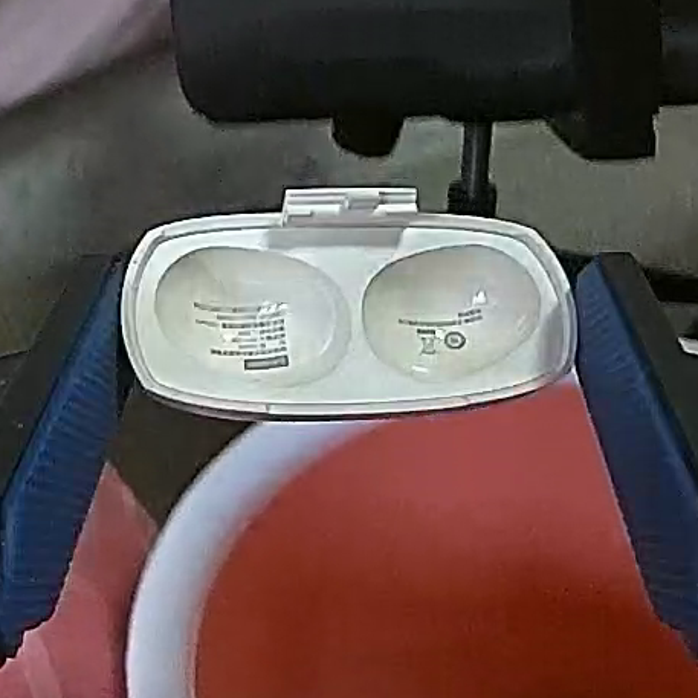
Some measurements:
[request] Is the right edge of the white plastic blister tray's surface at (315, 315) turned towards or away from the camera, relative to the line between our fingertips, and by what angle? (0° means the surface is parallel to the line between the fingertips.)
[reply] 5° away
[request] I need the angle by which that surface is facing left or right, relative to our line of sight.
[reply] 4° right
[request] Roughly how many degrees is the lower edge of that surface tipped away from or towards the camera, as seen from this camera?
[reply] 2° away
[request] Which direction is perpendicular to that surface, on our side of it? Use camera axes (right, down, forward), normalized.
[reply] x=0.10, y=0.07, z=-0.99
